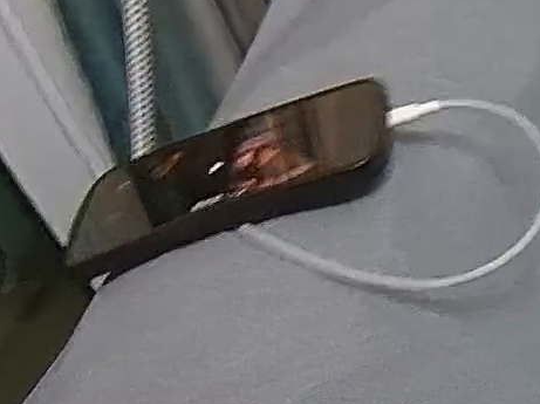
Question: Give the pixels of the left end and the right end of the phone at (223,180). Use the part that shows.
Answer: (59,245) and (393,124)

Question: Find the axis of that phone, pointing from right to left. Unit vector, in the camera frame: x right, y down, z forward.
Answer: (-0.92, 0.28, 0.29)

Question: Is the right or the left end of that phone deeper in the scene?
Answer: left

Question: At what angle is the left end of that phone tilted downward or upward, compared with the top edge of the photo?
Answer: down by 20°

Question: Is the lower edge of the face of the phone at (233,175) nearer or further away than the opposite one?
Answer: nearer

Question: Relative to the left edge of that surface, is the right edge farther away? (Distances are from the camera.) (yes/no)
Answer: no

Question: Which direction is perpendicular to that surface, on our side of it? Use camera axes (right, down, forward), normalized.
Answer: (-0.40, -0.75, -0.53)

